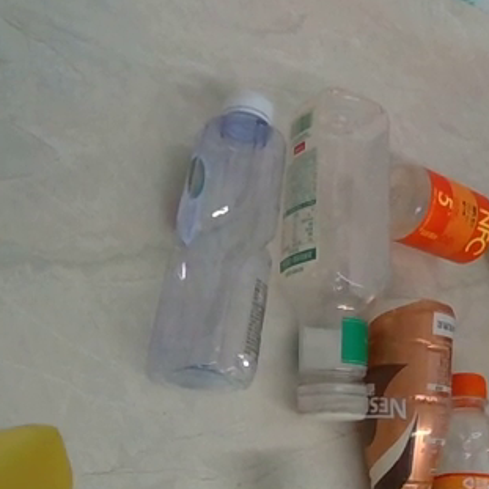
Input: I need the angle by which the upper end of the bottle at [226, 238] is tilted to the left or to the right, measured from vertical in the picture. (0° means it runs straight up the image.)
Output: to the right by 11°
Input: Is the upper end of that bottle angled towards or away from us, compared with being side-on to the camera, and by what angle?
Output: away from us by 31°
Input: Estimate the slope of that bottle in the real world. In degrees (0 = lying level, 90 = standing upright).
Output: 3°
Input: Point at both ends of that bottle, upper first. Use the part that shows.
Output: [253, 92] and [198, 388]
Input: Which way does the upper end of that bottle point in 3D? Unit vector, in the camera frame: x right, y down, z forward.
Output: [0.14, -0.86, 0.48]
